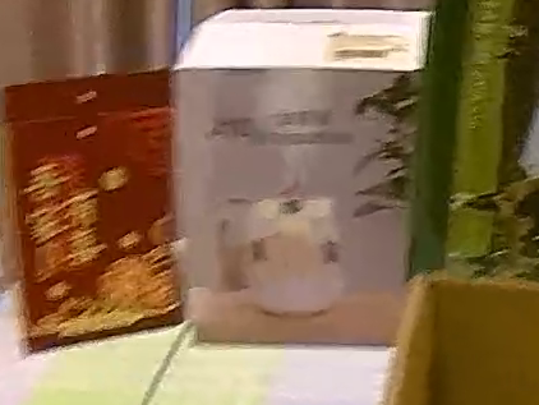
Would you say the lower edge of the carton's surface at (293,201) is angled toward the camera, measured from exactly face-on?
No

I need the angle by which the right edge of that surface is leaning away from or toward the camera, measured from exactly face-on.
Toward by 7°

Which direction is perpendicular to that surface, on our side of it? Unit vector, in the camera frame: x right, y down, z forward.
[-0.14, 0.41, -0.90]

